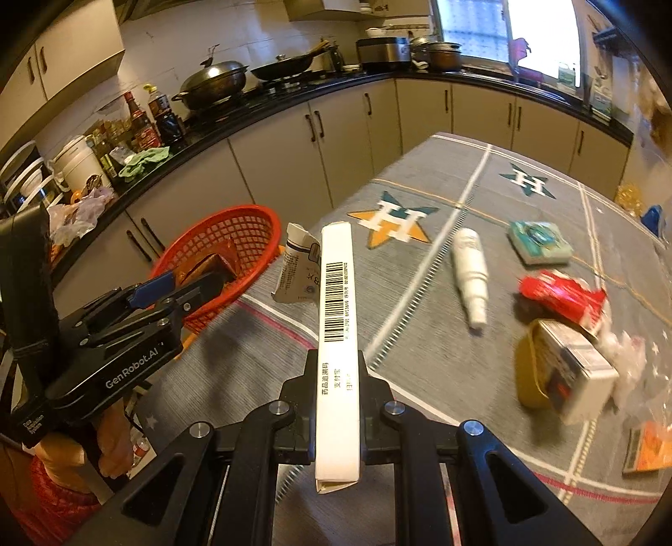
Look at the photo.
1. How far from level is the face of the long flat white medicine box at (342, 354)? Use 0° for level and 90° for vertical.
4 degrees.
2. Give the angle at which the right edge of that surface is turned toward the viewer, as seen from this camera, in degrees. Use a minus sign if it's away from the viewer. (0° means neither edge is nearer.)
5
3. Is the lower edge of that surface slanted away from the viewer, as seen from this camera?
No.
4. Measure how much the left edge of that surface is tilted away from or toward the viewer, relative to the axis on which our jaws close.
Away from the viewer by 7 degrees.
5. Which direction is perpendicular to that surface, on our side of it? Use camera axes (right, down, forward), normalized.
[-0.11, -0.62, -0.78]
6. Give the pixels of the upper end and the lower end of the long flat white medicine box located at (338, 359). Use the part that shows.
(336, 221) and (338, 494)
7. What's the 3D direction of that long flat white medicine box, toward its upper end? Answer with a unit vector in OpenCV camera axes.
[-0.01, -0.78, 0.62]
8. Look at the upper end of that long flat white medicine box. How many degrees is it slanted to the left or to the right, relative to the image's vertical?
0 degrees.
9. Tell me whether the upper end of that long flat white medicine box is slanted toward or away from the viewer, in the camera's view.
Away from the viewer.
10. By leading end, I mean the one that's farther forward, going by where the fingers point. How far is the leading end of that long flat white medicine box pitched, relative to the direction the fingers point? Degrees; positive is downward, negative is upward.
-41
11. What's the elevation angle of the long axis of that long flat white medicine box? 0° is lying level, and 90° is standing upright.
3 degrees.
